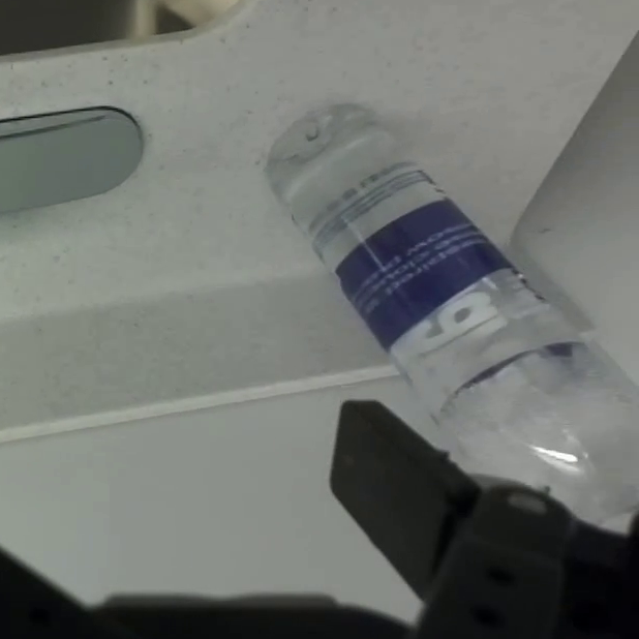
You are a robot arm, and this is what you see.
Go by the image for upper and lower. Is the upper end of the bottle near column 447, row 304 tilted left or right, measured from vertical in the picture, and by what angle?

Left by 39°

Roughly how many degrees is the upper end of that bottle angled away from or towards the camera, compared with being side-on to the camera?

Away from the camera by 30°

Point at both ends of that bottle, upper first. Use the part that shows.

column 297, row 120 and column 626, row 524

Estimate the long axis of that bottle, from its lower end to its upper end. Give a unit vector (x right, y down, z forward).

(-0.44, -0.73, 0.52)

